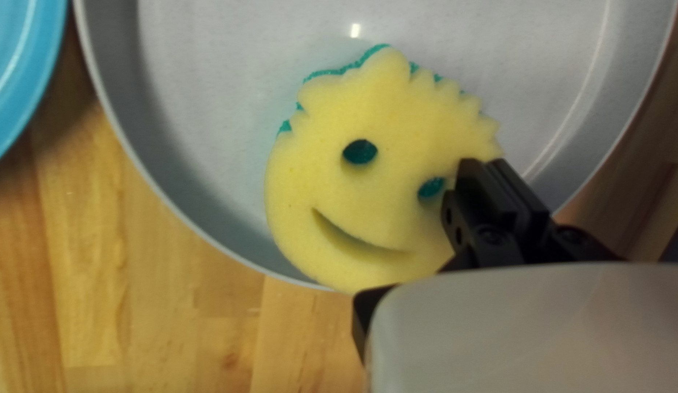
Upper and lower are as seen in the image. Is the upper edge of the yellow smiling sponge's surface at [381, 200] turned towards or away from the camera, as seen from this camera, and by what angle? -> Towards by 22°
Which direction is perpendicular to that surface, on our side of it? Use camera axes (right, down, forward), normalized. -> (0.06, 0.36, -0.93)
